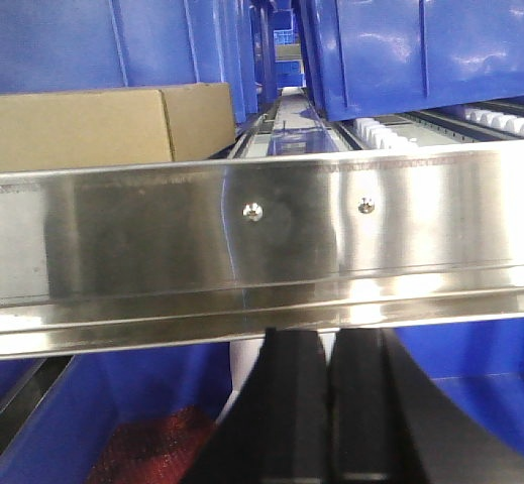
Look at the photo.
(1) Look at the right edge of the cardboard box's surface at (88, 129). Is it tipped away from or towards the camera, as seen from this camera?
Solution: Towards.
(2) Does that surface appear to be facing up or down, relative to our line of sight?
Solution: Down.
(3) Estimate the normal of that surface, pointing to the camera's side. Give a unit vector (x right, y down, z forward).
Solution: (-0.16, 0.36, -0.92)
